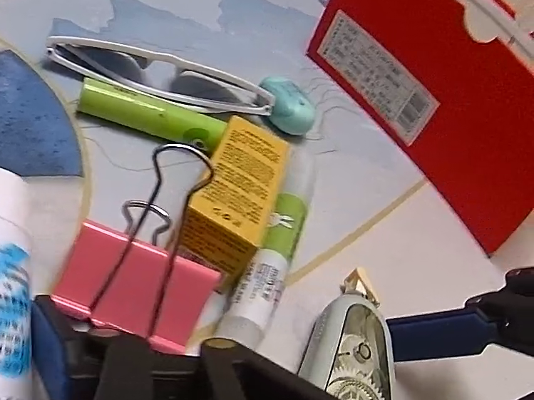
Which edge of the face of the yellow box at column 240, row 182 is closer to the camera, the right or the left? Left.
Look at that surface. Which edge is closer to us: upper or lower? Lower.
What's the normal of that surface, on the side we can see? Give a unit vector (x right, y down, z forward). (0.48, -0.64, -0.60)
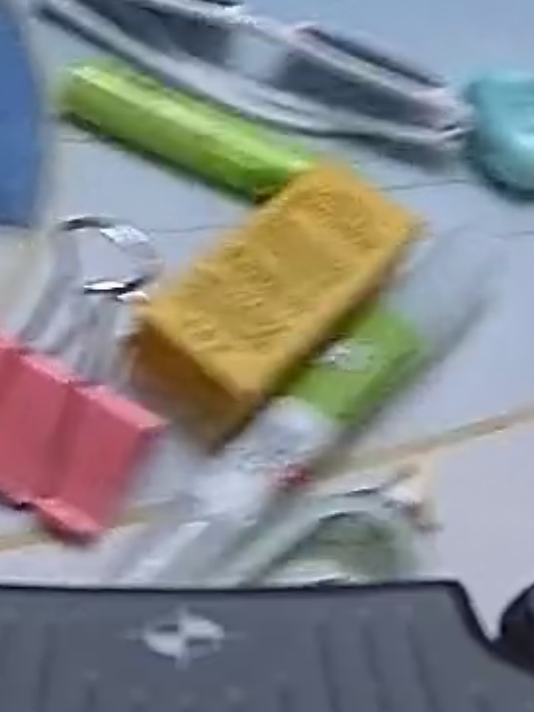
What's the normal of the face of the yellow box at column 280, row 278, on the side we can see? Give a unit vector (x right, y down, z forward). (0.25, -0.52, -0.82)
